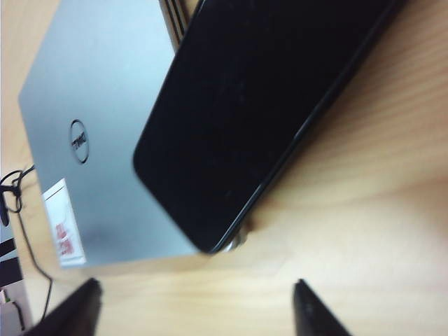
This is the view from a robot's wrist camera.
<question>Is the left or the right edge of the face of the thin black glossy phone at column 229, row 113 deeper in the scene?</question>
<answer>left</answer>
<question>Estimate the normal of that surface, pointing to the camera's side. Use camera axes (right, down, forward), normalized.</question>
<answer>[-0.58, 0.11, -0.81]</answer>
